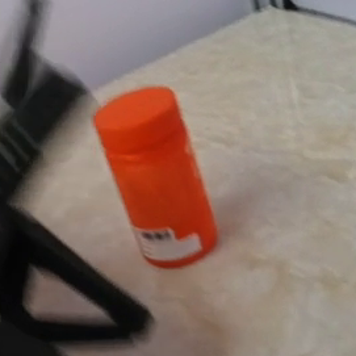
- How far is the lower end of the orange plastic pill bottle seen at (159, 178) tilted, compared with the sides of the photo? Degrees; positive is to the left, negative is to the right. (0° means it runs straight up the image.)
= -18
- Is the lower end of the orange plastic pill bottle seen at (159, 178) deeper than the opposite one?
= yes
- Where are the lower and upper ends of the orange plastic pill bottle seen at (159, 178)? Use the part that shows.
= (187, 265) and (130, 90)
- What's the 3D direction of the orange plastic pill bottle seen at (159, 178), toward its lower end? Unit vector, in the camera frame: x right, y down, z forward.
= (0.26, 0.84, 0.47)
